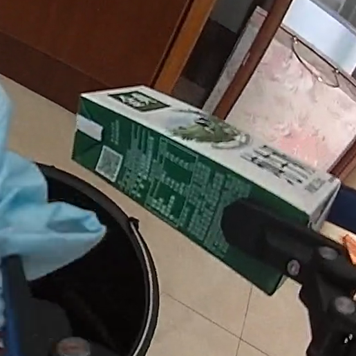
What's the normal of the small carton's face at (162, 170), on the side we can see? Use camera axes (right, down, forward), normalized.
[-0.57, 0.21, -0.79]
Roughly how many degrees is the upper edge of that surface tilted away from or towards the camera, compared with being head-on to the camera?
14° towards the camera.
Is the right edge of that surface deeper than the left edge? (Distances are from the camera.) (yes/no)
No.
